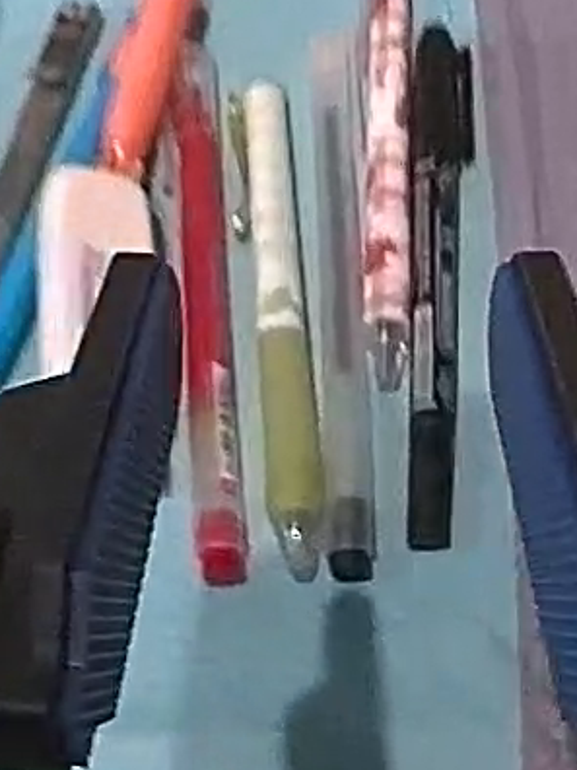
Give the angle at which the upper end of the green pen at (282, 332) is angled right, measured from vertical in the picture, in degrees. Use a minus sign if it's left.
-4
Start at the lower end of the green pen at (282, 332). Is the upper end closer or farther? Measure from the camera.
Farther.
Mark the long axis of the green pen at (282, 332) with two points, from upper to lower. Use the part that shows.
(265, 81) and (302, 580)
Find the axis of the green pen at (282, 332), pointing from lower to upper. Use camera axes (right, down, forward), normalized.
x=-0.06, y=-0.86, z=0.50
